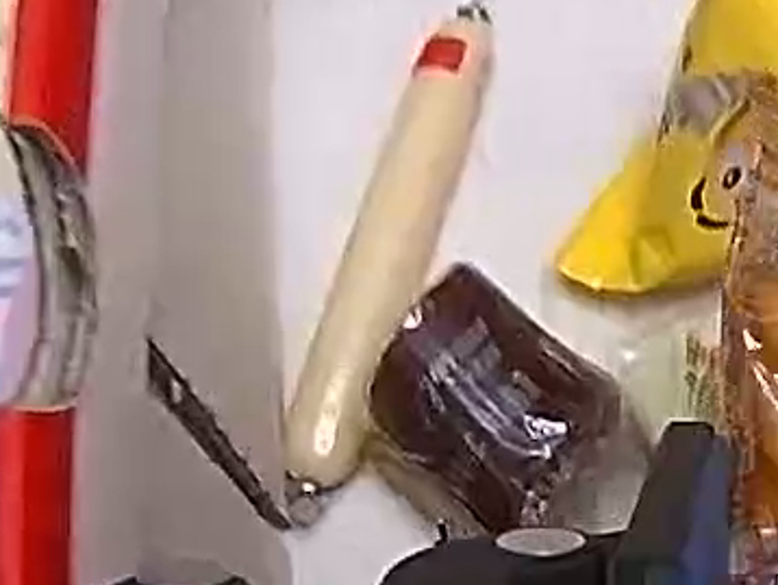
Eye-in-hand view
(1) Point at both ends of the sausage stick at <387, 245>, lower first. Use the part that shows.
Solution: <298, 482> and <482, 10>
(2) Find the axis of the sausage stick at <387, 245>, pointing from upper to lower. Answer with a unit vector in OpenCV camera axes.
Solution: x=-0.35, y=0.89, z=-0.28
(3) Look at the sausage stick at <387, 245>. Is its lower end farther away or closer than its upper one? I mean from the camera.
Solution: closer
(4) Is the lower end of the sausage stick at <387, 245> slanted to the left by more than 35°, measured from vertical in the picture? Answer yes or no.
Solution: no
